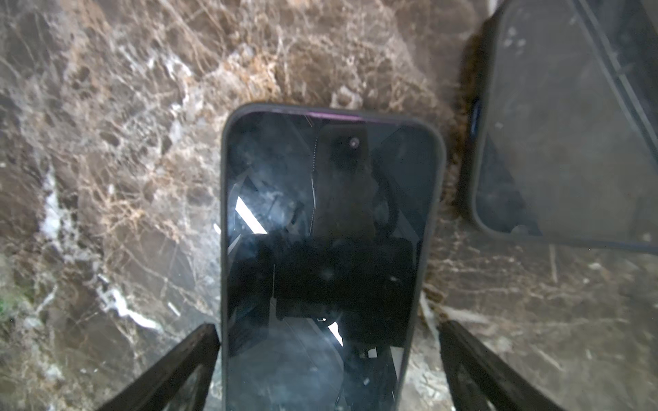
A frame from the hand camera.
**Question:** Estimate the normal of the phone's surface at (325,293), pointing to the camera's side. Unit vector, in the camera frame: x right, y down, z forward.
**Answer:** [-0.06, 0.22, -0.97]

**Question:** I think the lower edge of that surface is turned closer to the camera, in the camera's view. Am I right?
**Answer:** no

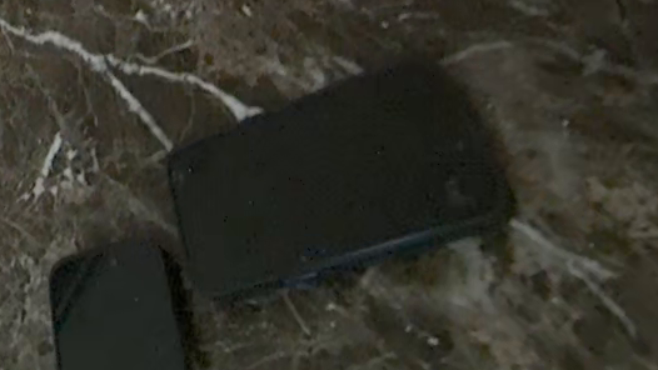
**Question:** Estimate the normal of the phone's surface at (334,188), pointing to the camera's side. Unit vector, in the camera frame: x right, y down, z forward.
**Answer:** [-0.44, -0.36, -0.82]

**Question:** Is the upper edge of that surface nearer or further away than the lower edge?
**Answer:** further away

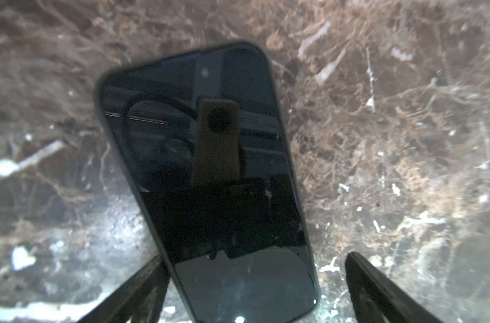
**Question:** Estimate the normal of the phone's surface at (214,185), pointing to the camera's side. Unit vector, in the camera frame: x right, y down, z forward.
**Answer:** [0.16, 0.14, -0.98]

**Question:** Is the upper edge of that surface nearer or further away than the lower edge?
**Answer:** nearer

